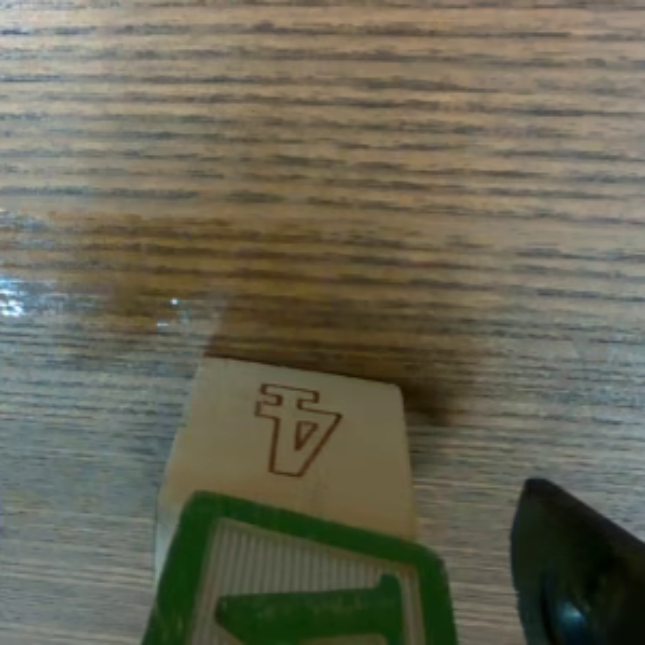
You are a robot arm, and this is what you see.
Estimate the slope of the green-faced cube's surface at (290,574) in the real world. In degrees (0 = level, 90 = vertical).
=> 82°
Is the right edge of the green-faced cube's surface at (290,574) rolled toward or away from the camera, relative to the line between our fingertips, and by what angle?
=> Away from the camera by 4°
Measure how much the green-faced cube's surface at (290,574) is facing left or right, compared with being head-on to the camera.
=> Right by 7°
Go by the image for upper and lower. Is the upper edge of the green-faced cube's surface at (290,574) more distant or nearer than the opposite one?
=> More distant
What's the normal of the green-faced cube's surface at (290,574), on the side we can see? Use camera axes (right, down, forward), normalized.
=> (0.13, -0.77, -0.63)
